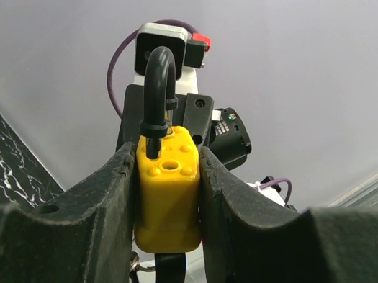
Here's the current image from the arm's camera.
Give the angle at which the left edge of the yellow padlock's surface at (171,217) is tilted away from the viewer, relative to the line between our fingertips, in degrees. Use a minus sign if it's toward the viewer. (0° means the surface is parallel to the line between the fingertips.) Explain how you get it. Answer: Normal (right, down, forward): [0.12, 0.39, -0.91]
Line between the fingertips: [1.00, 0.00, 0.06]
Result: -4
